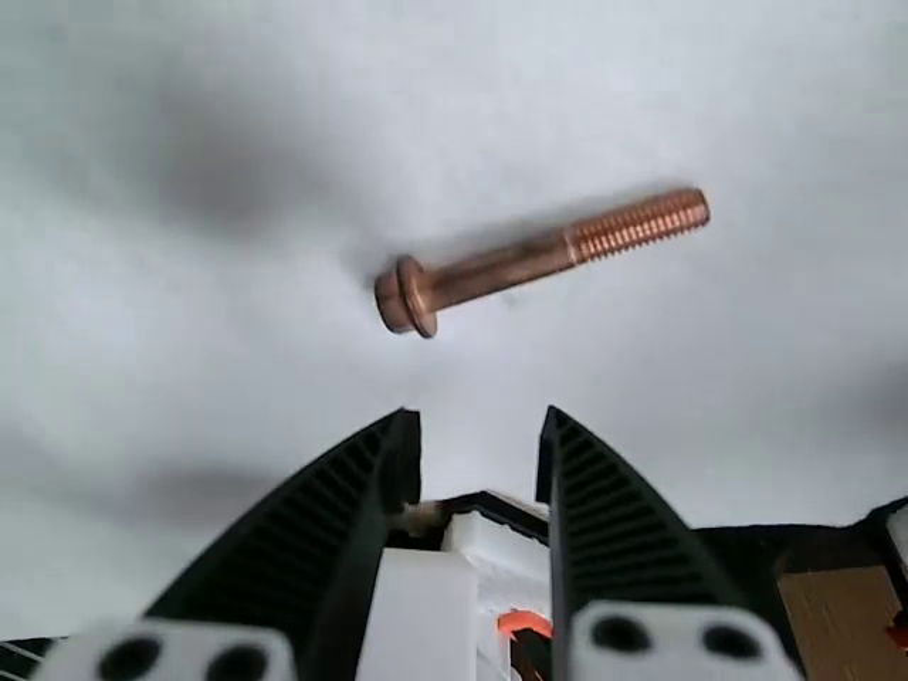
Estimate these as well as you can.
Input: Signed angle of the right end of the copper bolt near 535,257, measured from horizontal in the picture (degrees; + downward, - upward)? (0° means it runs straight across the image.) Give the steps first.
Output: Ends: right 706,198; left 379,311
Result: -19
